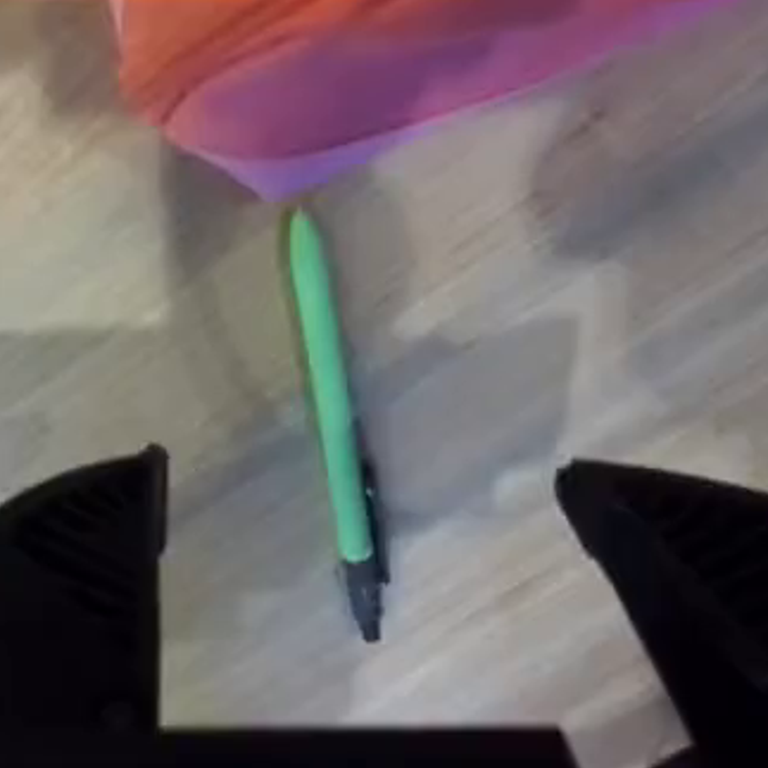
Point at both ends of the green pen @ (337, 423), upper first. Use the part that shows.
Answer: (297, 209) and (377, 640)
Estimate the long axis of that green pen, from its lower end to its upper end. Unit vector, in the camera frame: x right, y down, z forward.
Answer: [-0.16, -0.94, -0.29]
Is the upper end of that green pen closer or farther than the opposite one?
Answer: Closer.
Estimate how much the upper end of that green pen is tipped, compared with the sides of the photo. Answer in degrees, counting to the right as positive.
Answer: -10
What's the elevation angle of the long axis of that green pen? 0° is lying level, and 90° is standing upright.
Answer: 0°.
